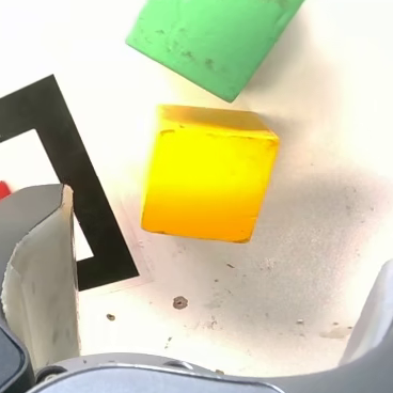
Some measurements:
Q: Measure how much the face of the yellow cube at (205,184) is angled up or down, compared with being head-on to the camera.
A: Down by 22°
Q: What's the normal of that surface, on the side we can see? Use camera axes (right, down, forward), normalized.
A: [0.10, 0.40, -0.91]
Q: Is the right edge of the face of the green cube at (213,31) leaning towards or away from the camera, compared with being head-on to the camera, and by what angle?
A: Away by 7°
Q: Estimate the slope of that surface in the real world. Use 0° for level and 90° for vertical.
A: 0°
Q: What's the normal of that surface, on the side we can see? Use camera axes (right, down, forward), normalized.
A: [0.09, 0.40, -0.91]
